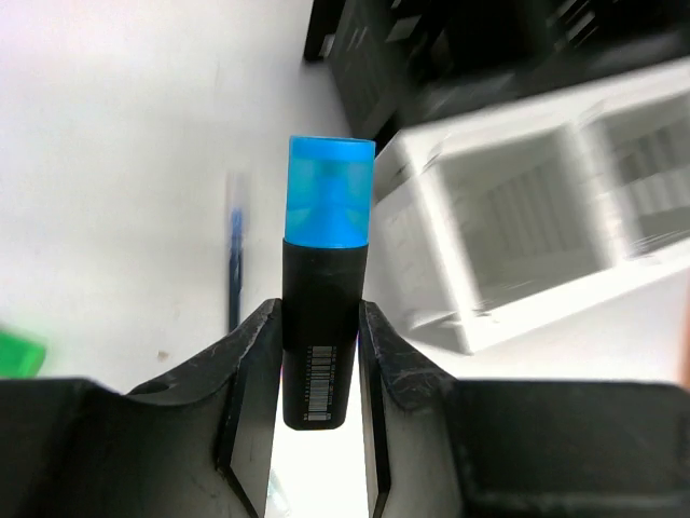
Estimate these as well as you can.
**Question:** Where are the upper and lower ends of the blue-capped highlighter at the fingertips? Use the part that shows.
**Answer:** x=337, y=137 and x=308, y=430

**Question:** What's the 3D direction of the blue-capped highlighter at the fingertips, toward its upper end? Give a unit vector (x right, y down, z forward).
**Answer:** x=0.11, y=-0.94, z=-0.31

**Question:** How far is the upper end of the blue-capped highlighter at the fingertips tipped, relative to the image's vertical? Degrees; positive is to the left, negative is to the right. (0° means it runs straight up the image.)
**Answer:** -6

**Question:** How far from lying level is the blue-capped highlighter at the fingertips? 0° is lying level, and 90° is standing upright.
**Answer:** 24 degrees

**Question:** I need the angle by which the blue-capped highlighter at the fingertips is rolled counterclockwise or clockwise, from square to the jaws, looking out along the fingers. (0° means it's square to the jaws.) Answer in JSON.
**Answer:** {"direction": "CW", "degrees": 7}

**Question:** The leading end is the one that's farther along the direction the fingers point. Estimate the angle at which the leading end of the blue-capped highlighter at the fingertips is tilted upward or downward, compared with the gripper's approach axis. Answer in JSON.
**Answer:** {"direction": "up", "degrees": 58}

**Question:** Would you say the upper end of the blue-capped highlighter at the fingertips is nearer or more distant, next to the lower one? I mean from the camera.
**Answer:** nearer

